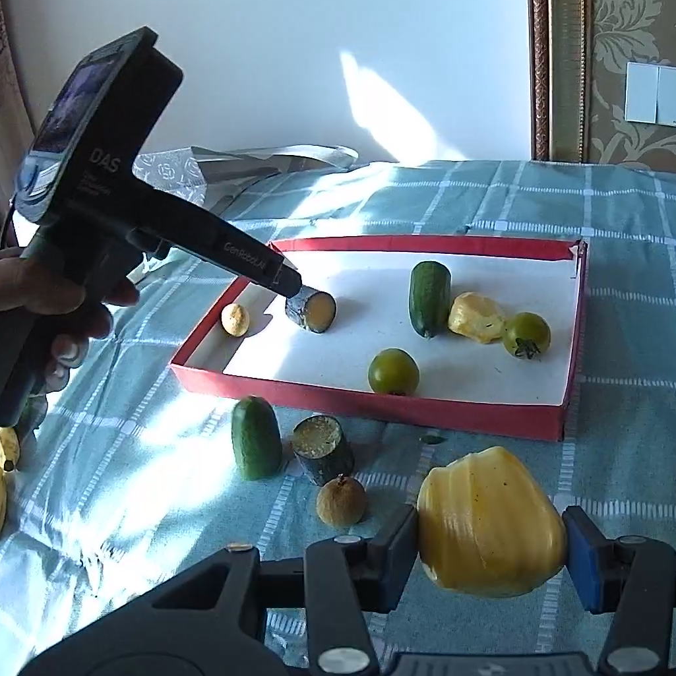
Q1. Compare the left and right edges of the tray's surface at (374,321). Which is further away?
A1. Left.

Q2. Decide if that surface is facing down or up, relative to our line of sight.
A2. Up.

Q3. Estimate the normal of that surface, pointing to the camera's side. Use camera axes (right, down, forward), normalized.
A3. [-0.27, -0.72, -0.64]

